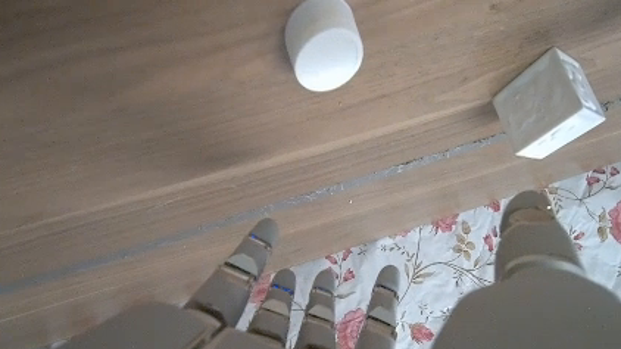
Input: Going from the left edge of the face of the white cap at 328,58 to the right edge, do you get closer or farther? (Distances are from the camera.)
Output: Farther.
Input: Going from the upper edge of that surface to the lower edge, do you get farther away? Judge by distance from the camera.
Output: Yes.
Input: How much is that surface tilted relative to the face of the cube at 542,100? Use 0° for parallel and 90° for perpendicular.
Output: 85°.
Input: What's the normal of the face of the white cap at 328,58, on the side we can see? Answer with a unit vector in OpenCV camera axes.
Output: [0.23, 0.78, -0.59]
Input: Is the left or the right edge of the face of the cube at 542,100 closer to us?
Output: Right.
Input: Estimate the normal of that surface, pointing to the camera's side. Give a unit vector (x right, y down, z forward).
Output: [-0.84, -0.05, -0.53]
